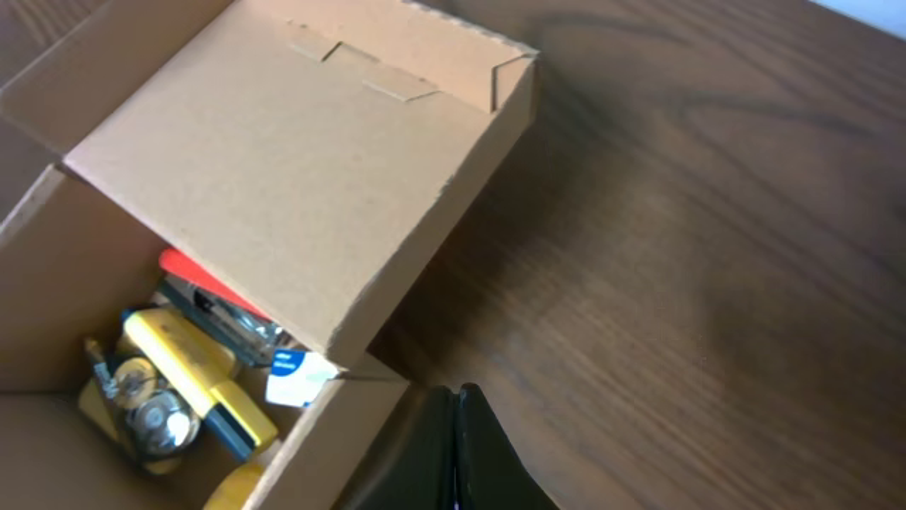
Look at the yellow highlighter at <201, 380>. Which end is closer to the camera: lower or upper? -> lower
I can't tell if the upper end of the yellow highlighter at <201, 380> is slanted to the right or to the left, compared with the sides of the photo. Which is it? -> left
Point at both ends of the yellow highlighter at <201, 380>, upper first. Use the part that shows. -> <140, 304> and <261, 452>
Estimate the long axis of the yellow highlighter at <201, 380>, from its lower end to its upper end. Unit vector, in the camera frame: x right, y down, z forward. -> (-0.74, -0.61, 0.30)
